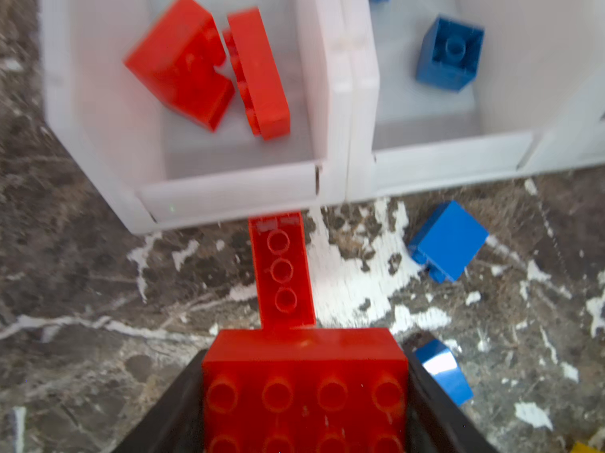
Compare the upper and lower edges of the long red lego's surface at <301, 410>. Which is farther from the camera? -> The lower edge
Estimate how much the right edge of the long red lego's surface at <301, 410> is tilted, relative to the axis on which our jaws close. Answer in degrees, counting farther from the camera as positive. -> -2
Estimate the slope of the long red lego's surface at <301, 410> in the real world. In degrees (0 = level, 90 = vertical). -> 9 deg
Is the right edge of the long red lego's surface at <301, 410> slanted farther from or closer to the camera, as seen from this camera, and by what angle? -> Closer to the camera by 2 deg
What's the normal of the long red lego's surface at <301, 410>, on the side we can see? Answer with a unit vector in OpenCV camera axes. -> x=-0.02, y=0.12, z=-0.99
